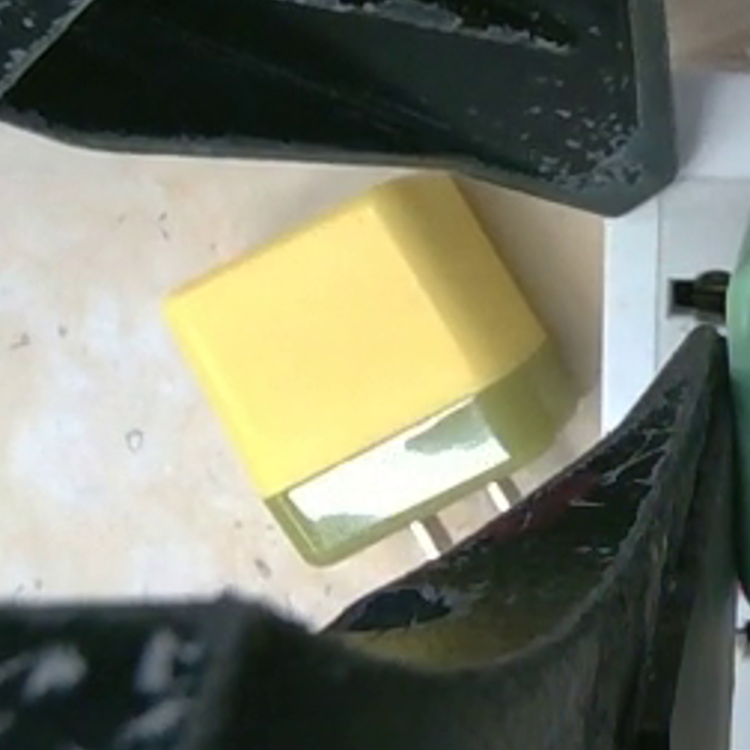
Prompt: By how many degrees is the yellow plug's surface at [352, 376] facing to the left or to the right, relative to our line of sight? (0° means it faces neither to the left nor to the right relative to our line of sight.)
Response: to the left by 20 deg

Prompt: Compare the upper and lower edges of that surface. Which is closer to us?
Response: the upper edge

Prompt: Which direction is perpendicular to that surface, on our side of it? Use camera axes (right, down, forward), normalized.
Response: x=-0.31, y=0.26, z=-0.91

